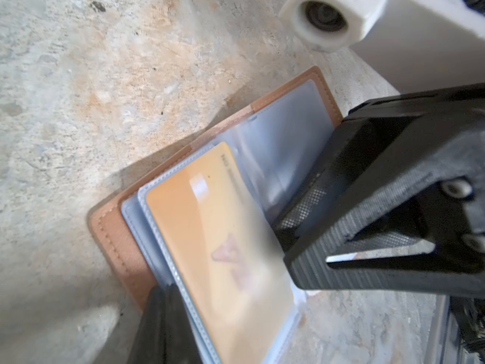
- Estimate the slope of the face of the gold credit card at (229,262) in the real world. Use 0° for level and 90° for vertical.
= 1 deg
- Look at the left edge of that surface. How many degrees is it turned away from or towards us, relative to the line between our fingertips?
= 29 deg towards us
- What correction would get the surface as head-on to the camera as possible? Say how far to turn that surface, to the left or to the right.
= turn it 44 deg to the left
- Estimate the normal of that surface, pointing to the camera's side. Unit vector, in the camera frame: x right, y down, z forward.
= [0.73, -0.12, -0.67]
